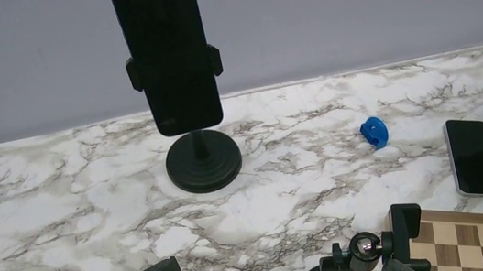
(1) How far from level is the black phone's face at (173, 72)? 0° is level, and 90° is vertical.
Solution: 70 deg
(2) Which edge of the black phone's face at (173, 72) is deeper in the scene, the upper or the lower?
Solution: lower
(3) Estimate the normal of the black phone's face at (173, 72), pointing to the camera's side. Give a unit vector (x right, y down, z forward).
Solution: x=0.21, y=0.41, z=-0.89
